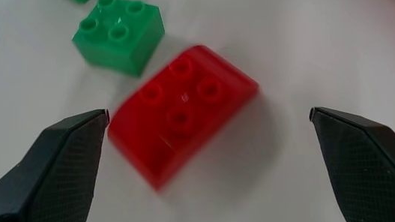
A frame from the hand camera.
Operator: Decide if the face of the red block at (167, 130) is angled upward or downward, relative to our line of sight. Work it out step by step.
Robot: Normal (right, down, forward): (-0.11, -0.36, -0.93)
Result: up
